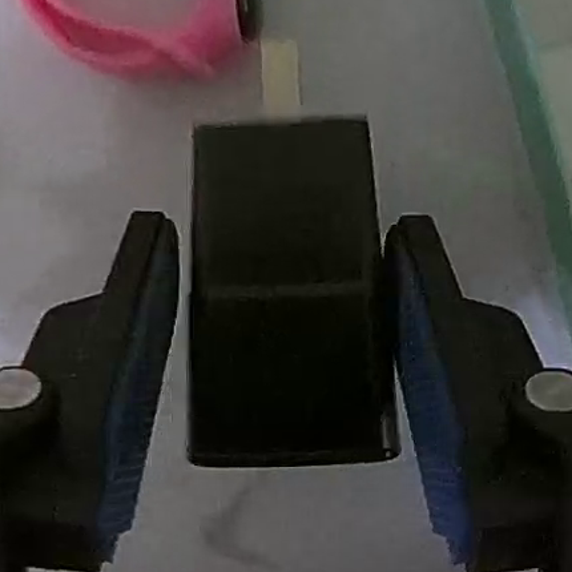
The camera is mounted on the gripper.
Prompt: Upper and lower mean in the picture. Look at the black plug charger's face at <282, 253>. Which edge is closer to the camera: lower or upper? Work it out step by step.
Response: Normal (right, down, forward): (-0.03, -0.24, -0.97)
Result: the lower edge

